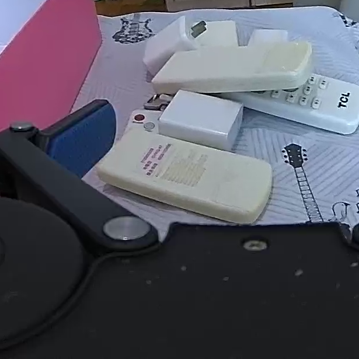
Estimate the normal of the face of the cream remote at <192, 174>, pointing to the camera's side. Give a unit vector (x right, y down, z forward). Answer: x=-0.10, y=-0.66, z=-0.74
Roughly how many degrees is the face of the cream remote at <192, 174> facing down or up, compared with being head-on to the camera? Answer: up by 42 degrees
